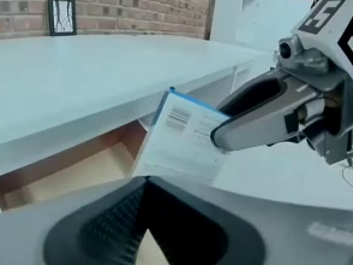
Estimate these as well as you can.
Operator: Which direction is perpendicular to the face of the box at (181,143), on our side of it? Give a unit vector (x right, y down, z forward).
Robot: x=0.20, y=0.33, z=-0.92
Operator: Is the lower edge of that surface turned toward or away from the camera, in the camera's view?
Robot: away
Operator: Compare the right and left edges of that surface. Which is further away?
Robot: right
